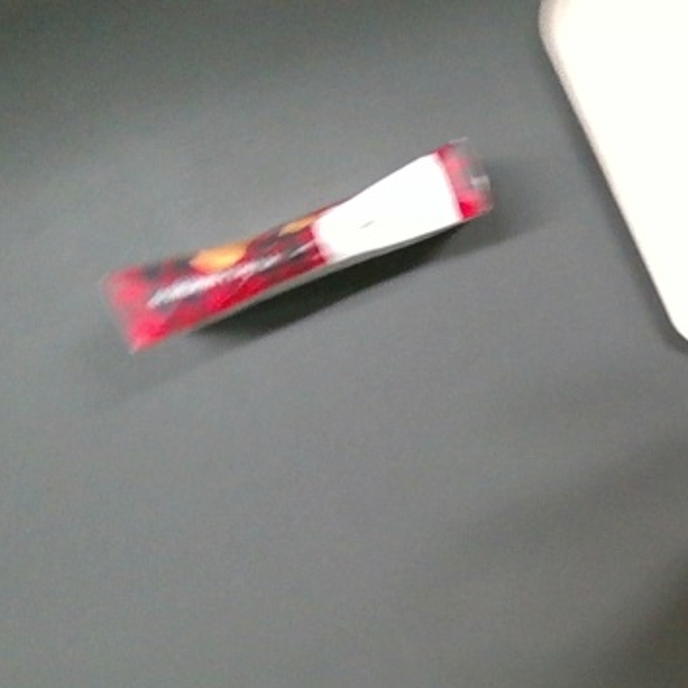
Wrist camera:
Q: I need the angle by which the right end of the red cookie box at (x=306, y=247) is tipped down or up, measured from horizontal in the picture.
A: Up by 23°
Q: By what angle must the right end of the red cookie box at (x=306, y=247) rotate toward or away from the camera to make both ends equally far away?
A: Turn it away from the camera by 5°
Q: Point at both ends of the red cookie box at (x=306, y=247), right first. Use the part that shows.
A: (x=486, y=172) and (x=118, y=327)
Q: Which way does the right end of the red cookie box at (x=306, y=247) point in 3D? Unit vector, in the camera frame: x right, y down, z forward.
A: x=0.91, y=-0.40, z=-0.08
